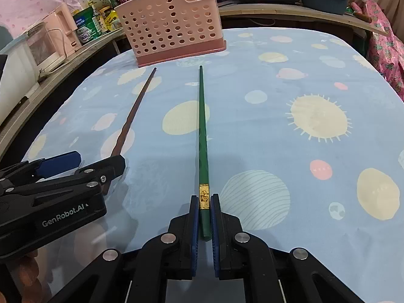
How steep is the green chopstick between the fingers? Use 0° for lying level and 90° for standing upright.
1 degree
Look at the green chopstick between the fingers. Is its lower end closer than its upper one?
yes
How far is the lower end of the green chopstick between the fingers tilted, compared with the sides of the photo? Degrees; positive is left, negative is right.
-2
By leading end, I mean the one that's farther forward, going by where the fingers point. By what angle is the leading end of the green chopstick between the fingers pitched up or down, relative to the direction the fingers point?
up by 35 degrees
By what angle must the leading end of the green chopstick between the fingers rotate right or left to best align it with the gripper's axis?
turn it right by 2 degrees
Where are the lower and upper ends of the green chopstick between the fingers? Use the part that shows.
[205, 241] and [200, 65]
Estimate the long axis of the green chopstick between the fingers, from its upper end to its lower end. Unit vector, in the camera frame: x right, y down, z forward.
(0.02, 0.75, -0.66)
